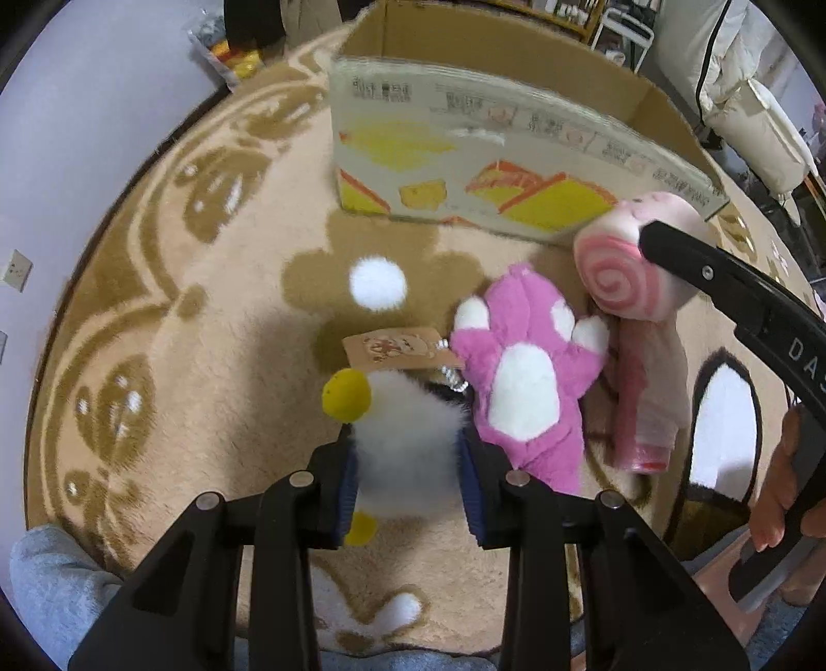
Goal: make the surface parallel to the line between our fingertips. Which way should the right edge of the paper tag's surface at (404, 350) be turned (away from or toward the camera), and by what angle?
Turn it 11 degrees toward the camera.
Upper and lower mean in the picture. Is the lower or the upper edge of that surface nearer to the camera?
Lower.
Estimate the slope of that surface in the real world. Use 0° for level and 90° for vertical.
41 degrees.
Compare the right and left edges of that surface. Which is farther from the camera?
Right.
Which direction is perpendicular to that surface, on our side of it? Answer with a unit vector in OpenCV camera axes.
x=0.21, y=-0.86, z=-0.47
